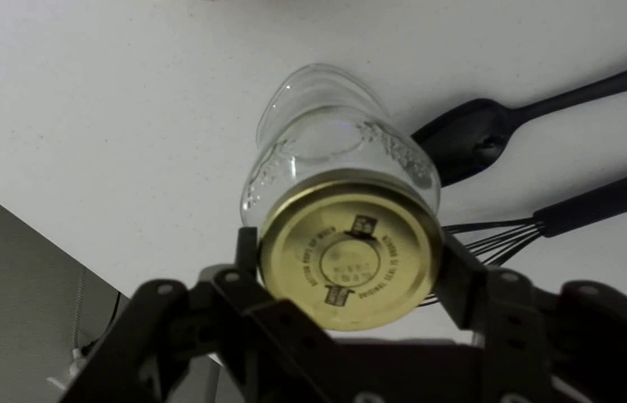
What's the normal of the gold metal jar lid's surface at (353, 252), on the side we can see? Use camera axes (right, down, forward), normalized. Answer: [0.09, 0.38, -0.92]
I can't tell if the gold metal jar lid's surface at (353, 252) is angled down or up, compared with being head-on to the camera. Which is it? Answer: Down.
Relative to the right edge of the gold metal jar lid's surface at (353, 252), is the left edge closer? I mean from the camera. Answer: Yes.
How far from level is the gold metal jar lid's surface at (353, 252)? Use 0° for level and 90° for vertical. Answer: 7 deg.
